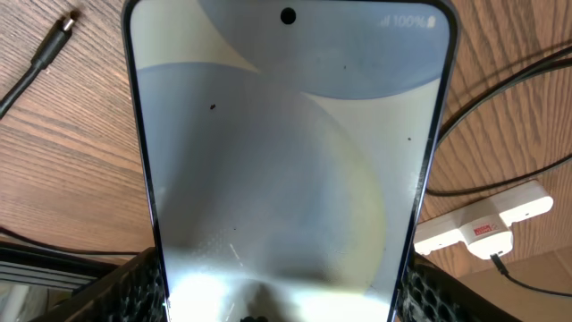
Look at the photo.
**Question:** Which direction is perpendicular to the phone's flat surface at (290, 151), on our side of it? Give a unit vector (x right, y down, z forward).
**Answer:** (-0.05, 0.33, -0.94)

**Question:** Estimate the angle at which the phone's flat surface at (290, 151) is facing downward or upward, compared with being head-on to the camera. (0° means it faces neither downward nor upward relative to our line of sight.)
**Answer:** 17° downward

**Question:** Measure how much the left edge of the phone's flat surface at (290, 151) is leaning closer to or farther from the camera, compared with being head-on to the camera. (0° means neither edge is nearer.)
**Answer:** 2° farther from the camera

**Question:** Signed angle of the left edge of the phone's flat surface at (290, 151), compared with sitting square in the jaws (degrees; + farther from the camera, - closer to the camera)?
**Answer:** 2

